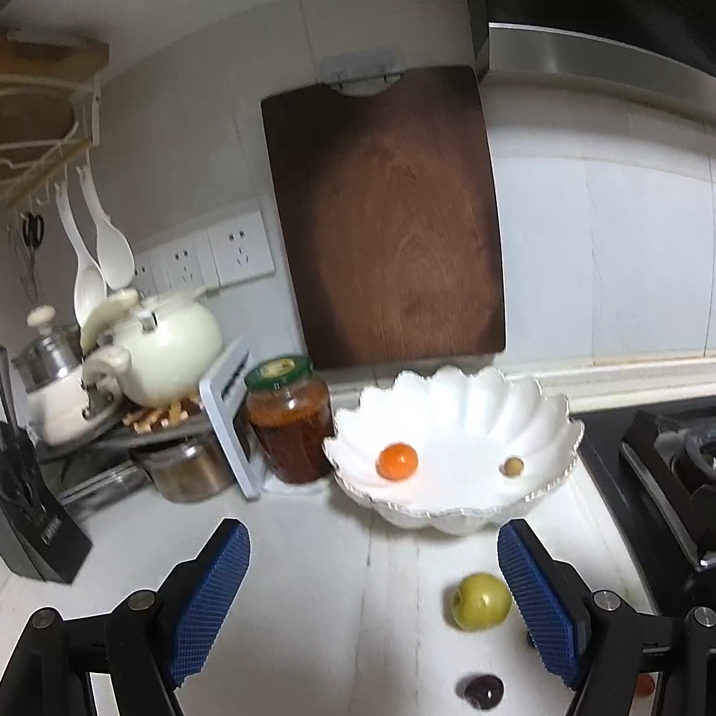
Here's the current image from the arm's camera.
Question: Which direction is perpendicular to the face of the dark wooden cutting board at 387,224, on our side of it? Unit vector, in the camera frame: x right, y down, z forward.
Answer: x=-0.12, y=0.37, z=-0.92

